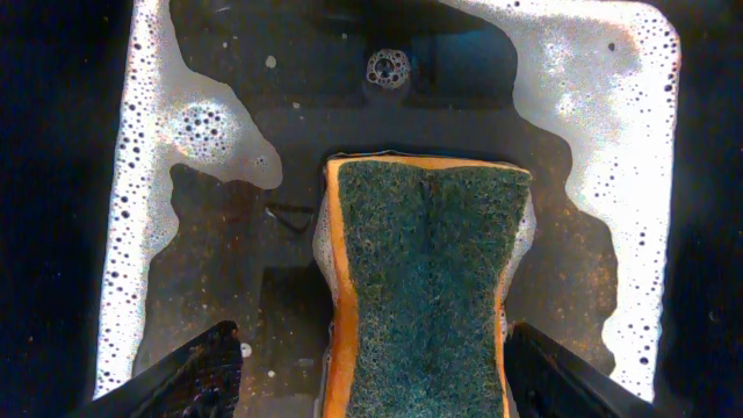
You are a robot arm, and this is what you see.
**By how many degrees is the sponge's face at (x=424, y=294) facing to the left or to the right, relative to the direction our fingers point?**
2° right.

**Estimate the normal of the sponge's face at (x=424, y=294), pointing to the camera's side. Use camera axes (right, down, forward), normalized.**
(0.03, -0.03, -1.00)

